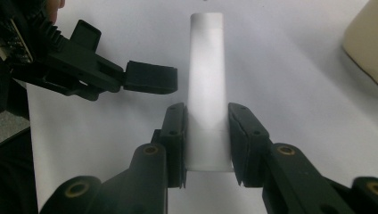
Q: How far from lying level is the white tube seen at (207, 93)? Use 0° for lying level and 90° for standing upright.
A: 4°.
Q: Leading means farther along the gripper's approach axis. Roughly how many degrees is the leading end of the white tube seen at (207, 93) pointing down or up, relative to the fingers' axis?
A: Up by 56°.
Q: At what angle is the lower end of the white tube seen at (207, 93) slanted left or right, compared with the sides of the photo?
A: Left by 1°.
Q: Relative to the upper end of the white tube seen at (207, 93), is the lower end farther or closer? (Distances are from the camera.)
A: Closer.
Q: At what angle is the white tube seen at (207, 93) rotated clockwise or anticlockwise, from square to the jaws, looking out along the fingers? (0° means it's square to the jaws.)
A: Clockwise by 2°.
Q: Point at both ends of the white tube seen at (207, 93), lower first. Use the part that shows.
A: (206, 170) and (208, 13)
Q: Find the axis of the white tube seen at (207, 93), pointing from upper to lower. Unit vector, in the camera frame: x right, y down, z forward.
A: (-0.04, 0.96, -0.27)
